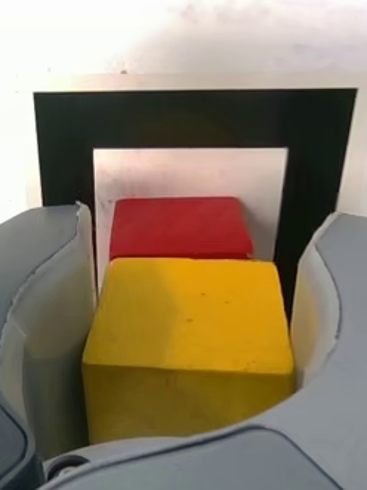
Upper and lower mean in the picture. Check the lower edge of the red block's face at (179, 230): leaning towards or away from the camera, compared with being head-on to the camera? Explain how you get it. Normal (right, down, forward): [-0.01, -0.89, -0.46]
Result: Towards.
